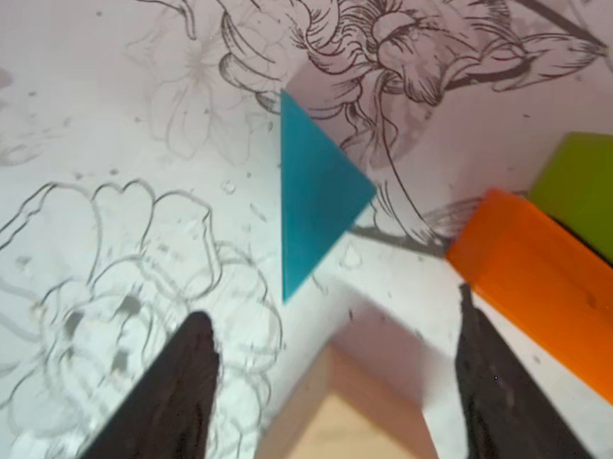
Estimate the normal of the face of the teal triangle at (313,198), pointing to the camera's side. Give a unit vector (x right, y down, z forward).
(0.01, 0.25, -0.97)
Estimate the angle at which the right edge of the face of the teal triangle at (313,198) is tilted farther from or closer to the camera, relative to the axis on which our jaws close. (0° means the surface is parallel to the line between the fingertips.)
4 deg farther
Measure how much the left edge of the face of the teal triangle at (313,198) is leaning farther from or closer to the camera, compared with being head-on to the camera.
1 deg closer
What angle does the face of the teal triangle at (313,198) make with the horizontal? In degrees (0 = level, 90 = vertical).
2 deg
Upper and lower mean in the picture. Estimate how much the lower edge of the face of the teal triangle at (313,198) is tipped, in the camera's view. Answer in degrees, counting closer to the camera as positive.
-11
